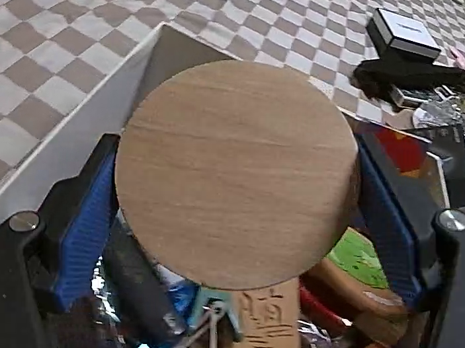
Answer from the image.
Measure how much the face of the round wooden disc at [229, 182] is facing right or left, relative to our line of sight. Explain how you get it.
Normal (right, down, forward): [0.03, -0.27, -0.96]
Result: right by 1 degree

